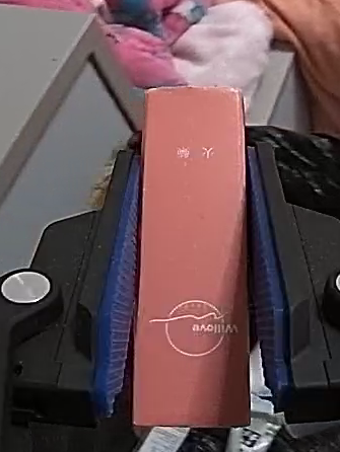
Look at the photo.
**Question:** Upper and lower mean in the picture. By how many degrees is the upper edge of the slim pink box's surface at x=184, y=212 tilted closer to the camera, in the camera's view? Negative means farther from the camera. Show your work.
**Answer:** Normal (right, down, forward): [-0.12, -0.38, -0.92]
Result: -24

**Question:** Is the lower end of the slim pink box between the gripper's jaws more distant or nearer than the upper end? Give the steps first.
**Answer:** Ends: lower x=185, y=428; upper x=193, y=87
Axis, upper to lower (right, down, forward): [-0.04, 0.94, -0.35]
Result: nearer

